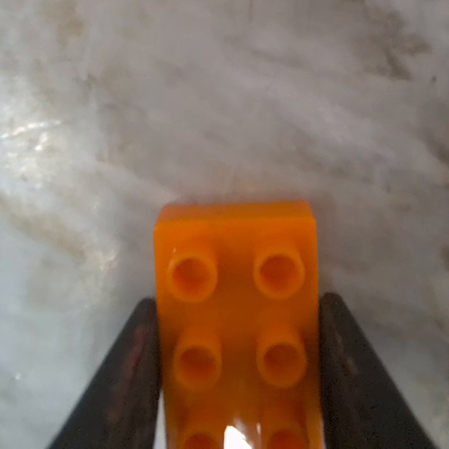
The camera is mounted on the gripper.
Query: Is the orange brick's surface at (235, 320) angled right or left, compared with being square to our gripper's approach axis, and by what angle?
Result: left by 1°
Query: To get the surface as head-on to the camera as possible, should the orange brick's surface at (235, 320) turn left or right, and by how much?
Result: 0°
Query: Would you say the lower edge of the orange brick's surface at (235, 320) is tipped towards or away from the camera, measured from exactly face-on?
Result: away
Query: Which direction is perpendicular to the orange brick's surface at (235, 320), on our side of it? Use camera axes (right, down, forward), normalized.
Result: x=-0.03, y=0.28, z=-0.96
